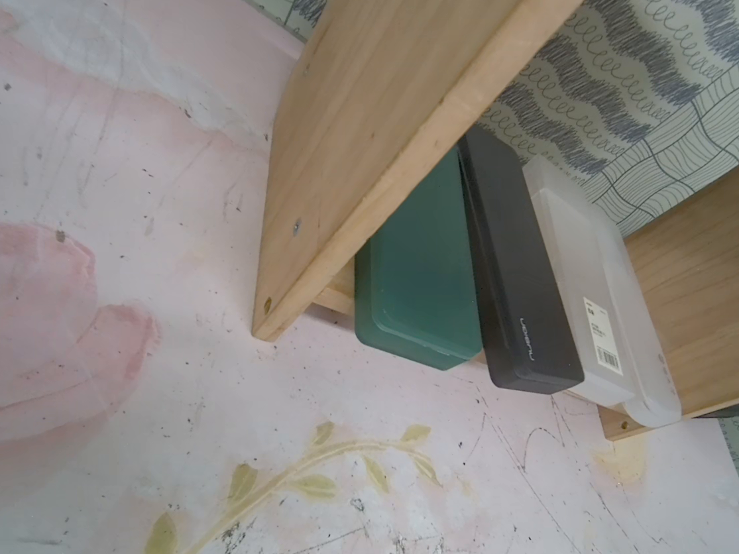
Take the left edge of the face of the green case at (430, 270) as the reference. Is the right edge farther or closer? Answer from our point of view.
Farther.
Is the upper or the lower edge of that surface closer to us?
The lower edge.
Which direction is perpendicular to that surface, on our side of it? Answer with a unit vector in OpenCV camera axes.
(0.53, -0.50, -0.69)
